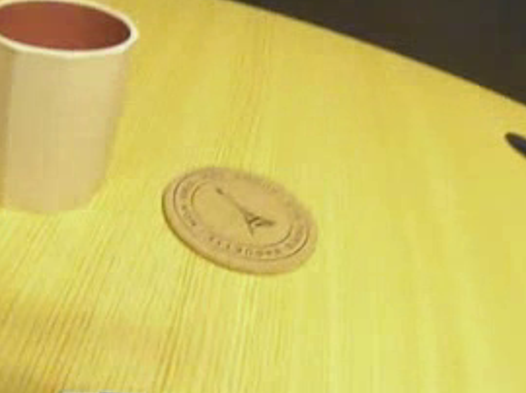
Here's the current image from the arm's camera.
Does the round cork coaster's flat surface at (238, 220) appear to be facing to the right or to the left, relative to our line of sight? to the right
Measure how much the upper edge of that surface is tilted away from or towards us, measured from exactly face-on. 50 deg away from us
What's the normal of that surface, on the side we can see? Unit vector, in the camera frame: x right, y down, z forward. x=0.36, y=-0.74, z=-0.56
